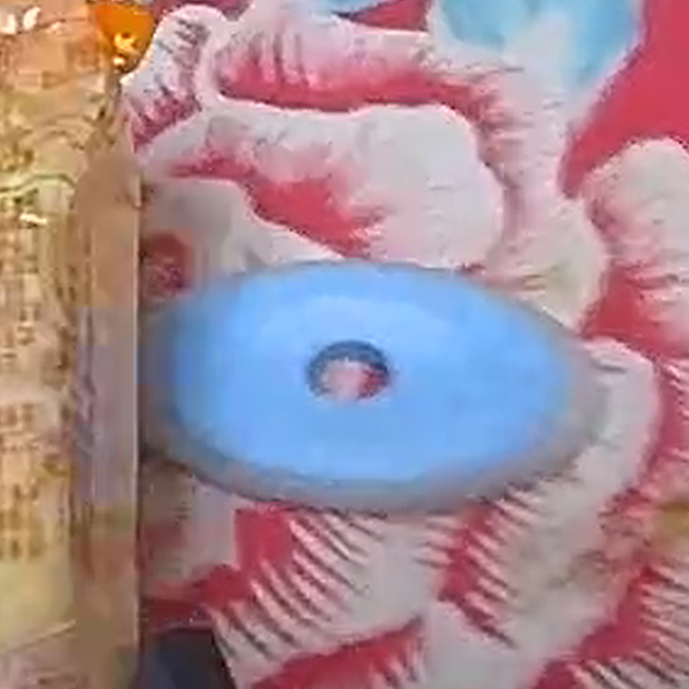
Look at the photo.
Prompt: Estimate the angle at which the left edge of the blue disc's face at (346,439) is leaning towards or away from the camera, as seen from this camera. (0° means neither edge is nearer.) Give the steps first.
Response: Normal (right, down, forward): (-0.09, -0.53, -0.84)
Result: away by 5 degrees

